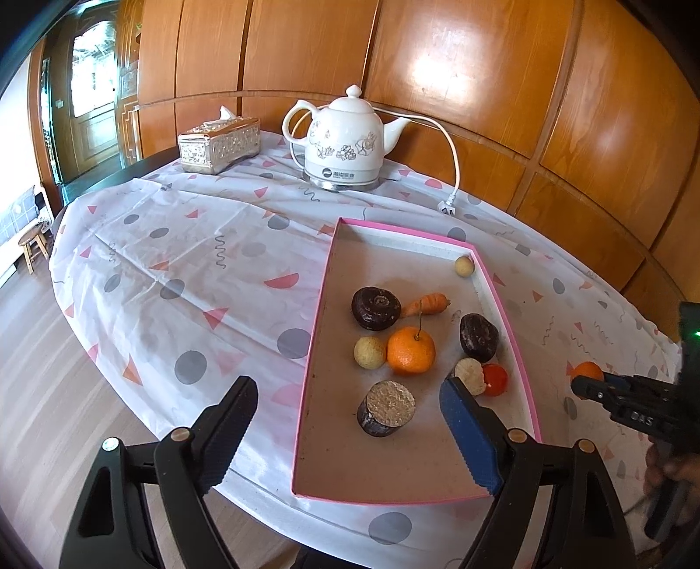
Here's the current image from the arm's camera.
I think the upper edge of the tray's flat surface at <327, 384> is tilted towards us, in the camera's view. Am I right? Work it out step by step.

Normal (right, down, forward): [0.15, -0.72, -0.68]
Result: No.

